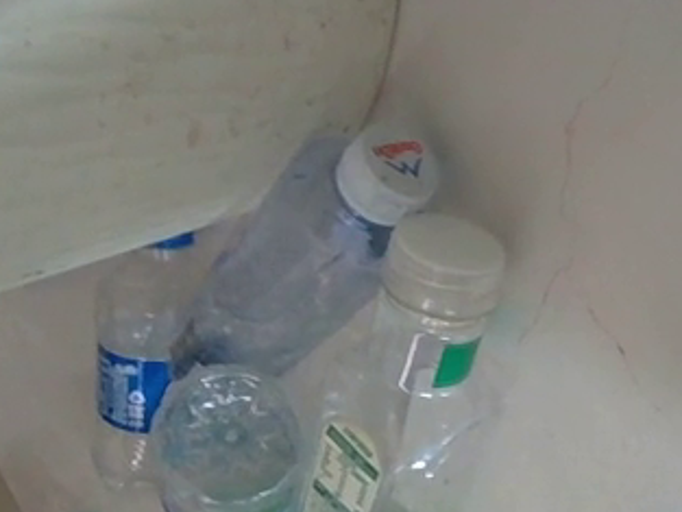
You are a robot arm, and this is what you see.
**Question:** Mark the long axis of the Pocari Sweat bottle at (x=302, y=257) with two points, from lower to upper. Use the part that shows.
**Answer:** (x=189, y=387) and (x=412, y=132)

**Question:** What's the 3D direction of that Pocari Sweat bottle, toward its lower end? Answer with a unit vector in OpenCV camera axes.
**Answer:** x=-0.50, y=0.54, z=0.67

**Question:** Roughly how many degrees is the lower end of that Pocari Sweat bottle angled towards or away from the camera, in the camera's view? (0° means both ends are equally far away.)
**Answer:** away from the camera by 46 degrees

